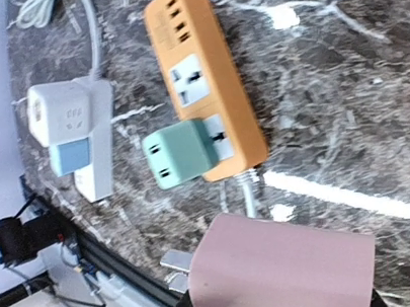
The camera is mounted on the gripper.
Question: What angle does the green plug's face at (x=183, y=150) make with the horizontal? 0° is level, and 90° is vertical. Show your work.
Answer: Normal (right, down, forward): (0.60, -0.27, -0.75)
Up: (-0.67, 0.28, -0.69)
Result: 87 deg.

